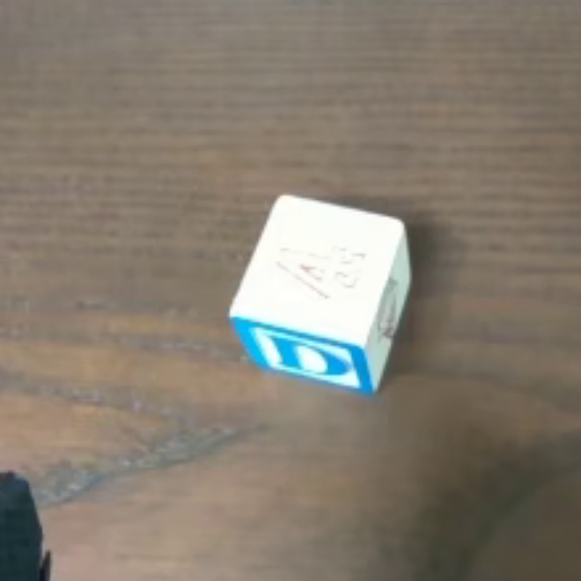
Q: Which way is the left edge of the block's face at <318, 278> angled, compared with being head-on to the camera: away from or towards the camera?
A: Away from the camera
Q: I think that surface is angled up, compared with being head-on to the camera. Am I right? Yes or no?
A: Yes
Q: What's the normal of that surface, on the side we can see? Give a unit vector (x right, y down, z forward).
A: x=-0.19, y=-0.44, z=-0.88
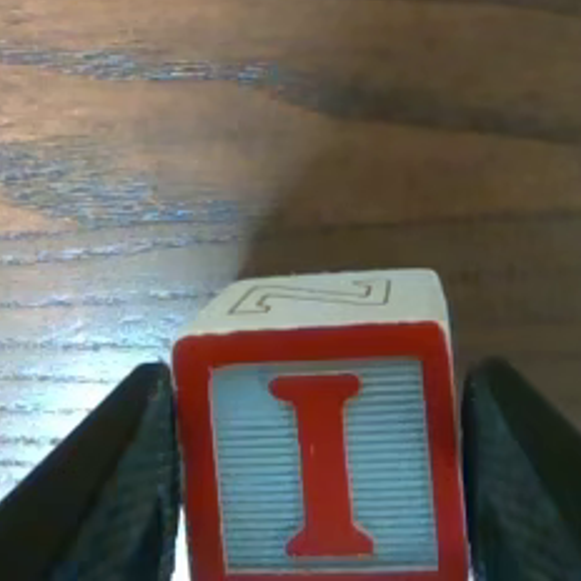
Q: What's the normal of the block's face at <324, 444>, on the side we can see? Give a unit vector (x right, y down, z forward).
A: x=-0.12, y=0.21, z=-0.97
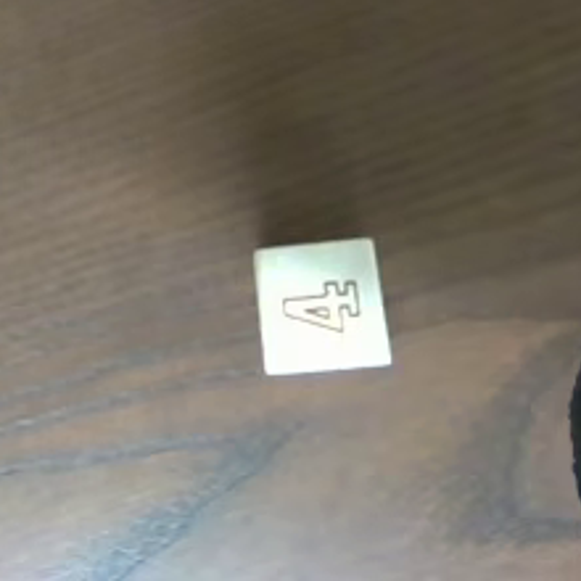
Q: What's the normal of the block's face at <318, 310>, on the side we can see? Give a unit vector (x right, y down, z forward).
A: x=-0.02, y=-0.05, z=-1.00
